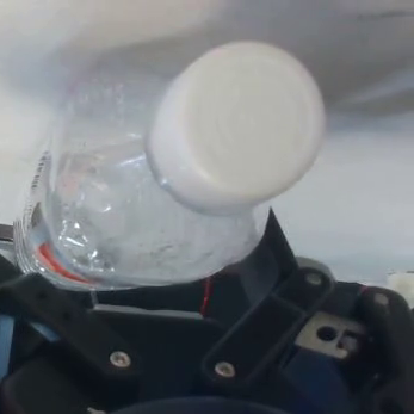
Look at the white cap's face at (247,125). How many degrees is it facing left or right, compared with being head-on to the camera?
16° right
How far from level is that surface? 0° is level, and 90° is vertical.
82°
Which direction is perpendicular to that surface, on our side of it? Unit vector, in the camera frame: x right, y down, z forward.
[0.23, 0.01, -0.97]
